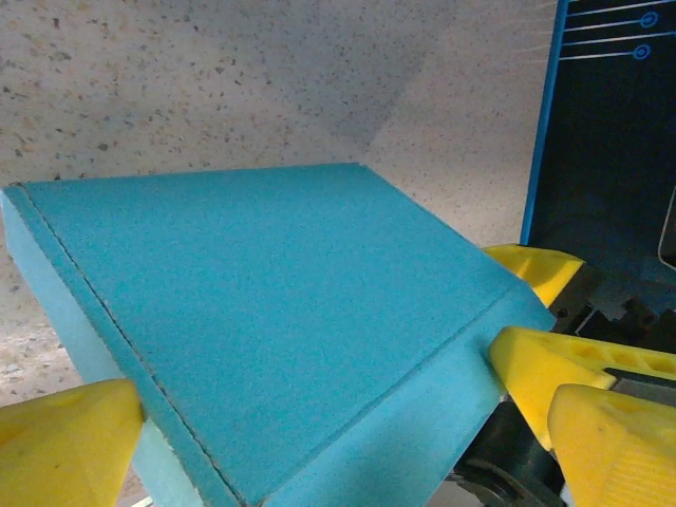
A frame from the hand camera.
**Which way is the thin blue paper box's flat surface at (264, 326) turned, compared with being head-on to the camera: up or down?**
Up.

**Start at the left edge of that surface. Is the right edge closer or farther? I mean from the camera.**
Farther.

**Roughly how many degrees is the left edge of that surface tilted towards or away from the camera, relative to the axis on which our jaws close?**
Towards by 18 degrees.

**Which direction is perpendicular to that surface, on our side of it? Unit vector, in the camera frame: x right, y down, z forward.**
(0.31, -0.81, -0.49)

